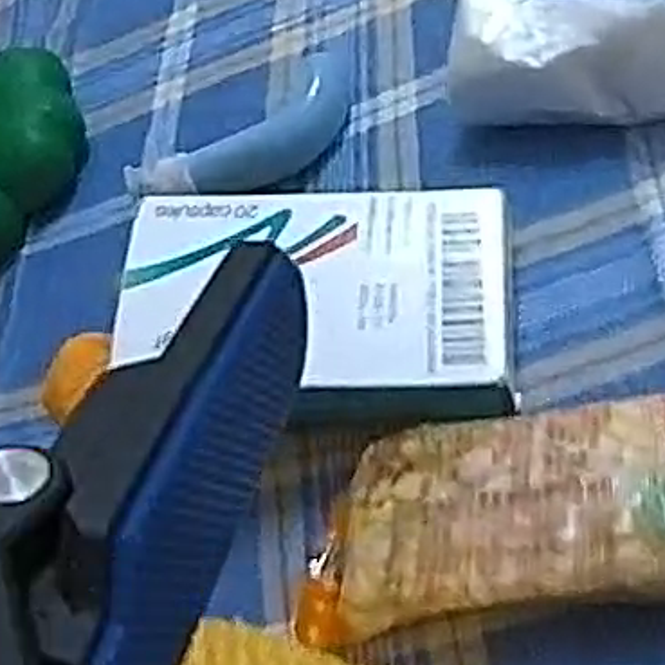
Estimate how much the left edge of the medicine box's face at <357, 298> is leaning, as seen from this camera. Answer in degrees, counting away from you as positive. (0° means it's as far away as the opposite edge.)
13
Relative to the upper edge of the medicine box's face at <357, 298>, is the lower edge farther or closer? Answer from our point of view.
closer
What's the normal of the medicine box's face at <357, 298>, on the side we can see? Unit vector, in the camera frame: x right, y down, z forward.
[-0.22, -0.42, -0.88]
